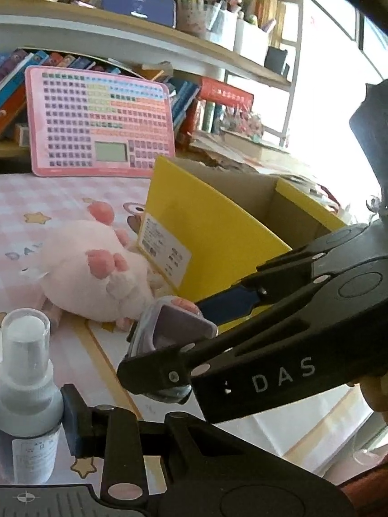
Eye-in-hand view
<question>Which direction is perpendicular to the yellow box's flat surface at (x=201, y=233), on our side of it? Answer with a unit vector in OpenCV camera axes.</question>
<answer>[-0.75, 0.05, -0.66]</answer>
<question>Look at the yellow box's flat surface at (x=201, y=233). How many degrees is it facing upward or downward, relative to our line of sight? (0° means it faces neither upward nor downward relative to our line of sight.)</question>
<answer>downward by 1 degree</answer>
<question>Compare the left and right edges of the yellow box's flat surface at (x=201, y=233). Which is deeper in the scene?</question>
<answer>the left edge</answer>
